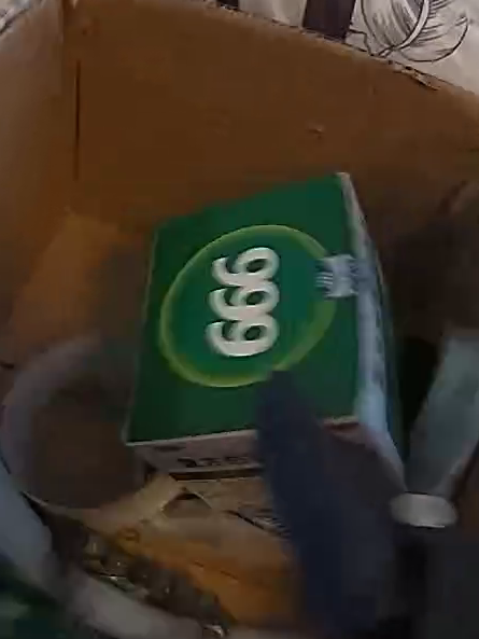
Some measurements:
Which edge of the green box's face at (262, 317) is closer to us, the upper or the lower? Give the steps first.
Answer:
Normal (right, down, forward): [-0.32, -0.48, -0.82]
Result: lower
